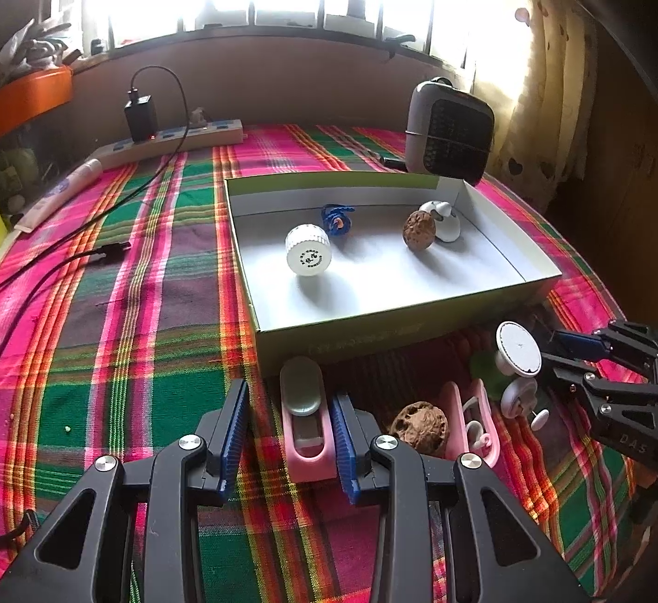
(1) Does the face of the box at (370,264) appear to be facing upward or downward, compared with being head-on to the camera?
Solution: upward
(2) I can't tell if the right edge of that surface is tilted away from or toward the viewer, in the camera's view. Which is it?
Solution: away from the viewer
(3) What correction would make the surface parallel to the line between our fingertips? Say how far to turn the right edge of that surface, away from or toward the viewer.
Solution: turn it toward the viewer by 1 degree
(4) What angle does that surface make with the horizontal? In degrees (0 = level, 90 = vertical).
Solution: 1 degree
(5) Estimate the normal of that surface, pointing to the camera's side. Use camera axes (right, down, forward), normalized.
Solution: (0.15, -0.66, -0.74)
